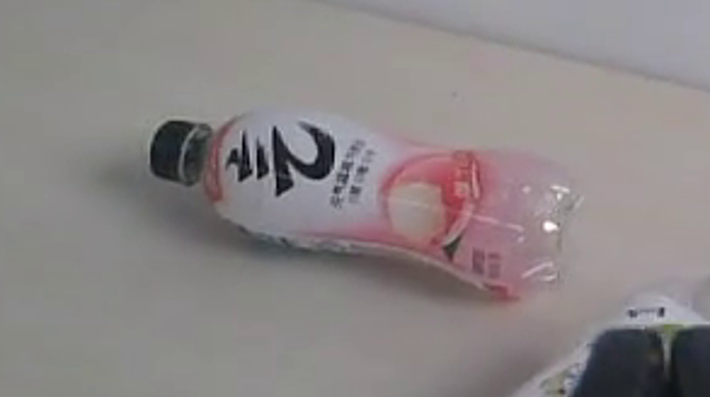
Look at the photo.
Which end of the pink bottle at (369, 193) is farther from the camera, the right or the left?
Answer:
left
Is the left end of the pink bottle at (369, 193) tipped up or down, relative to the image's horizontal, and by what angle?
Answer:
12° up
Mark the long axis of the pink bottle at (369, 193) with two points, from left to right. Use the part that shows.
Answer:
(150, 148) and (571, 235)
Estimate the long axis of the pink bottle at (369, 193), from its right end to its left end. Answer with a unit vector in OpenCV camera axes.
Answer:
x=-0.91, y=-0.21, z=0.37
